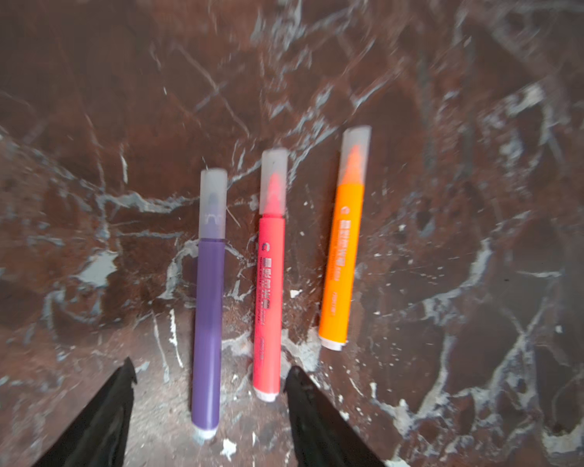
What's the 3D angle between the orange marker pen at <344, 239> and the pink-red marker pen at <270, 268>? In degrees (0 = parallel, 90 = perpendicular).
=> 8 degrees.
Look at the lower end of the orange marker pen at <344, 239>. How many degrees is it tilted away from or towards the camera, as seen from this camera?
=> Towards by 8 degrees.
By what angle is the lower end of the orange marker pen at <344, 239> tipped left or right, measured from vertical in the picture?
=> Left by 7 degrees.
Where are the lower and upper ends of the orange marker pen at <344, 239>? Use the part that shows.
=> <330, 348> and <358, 126>
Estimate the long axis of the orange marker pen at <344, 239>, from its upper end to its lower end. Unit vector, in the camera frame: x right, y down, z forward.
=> (-0.14, 0.98, -0.12)
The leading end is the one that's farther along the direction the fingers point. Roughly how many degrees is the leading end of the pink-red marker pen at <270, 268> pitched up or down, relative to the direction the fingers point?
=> Up by 61 degrees.
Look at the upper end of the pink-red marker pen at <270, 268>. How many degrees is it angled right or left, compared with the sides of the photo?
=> Right by 1 degree.
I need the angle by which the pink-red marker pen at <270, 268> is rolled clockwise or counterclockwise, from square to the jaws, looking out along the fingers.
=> Clockwise by 3 degrees.
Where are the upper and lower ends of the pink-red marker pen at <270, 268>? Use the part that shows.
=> <273, 148> and <267, 401>
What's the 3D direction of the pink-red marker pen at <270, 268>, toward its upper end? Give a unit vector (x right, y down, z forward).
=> (0.02, -1.00, 0.04)
